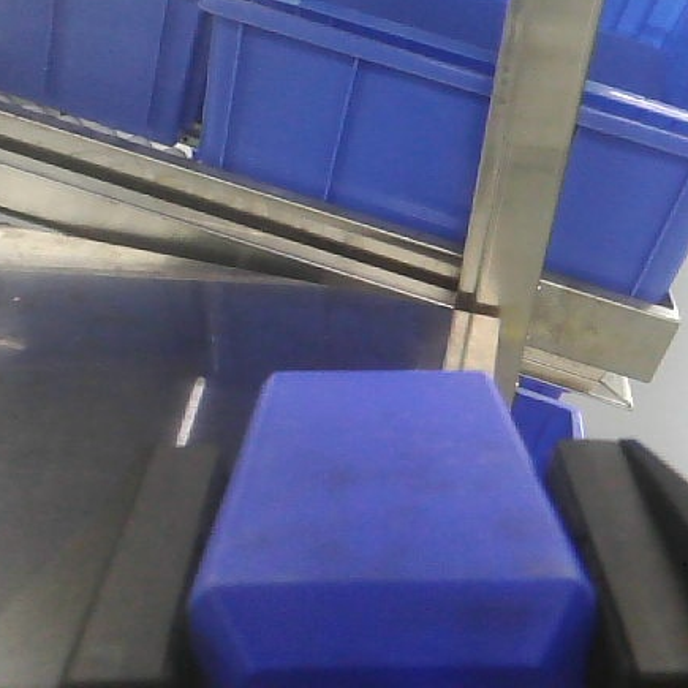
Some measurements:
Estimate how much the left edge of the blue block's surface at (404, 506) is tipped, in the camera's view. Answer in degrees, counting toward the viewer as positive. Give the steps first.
Normal (right, down, forward): (-0.03, -0.92, -0.38)
Result: 0
